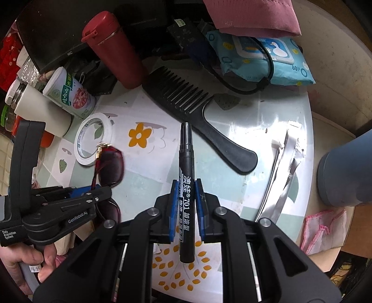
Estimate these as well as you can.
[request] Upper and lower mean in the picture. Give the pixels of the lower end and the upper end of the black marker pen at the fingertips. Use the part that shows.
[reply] [187, 263] and [186, 122]
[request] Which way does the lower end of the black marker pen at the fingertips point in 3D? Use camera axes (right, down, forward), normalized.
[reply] x=0.01, y=0.97, z=-0.23
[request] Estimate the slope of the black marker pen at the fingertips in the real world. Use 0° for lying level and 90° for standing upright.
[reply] 3 deg
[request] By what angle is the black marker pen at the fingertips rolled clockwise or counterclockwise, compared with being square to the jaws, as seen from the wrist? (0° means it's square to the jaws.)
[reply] Counterclockwise by 1 deg
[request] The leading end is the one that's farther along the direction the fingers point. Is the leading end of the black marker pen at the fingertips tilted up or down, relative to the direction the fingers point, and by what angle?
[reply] Up by 61 deg
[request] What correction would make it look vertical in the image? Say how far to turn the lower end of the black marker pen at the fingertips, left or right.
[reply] Turn it left by 1 deg
